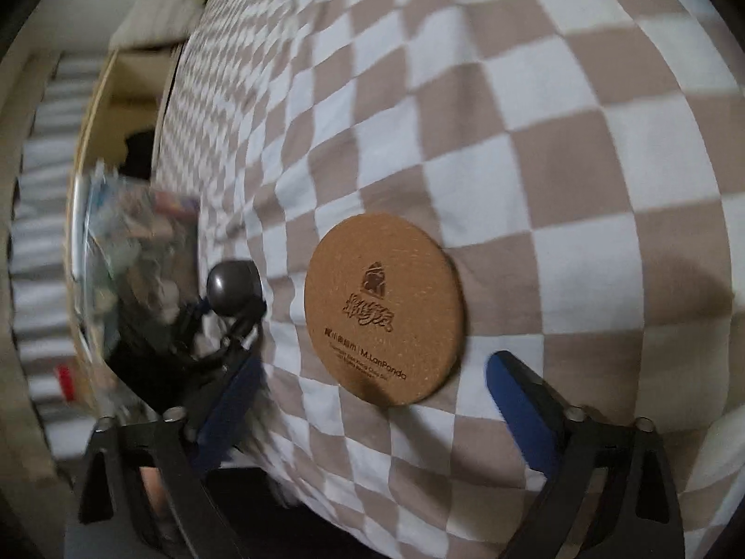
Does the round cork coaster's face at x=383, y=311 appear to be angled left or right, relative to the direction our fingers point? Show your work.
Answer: Normal (right, down, forward): [-0.66, 0.06, -0.75]
Fingers: [0.00, -0.28, 0.96]
Result: left
